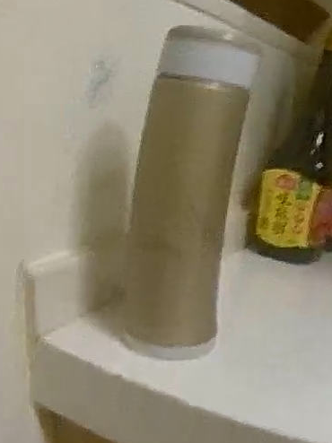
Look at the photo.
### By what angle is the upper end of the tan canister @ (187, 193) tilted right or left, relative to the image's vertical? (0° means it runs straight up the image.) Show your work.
Ends: upper (221, 31); lower (178, 358)
Result: 7 deg right

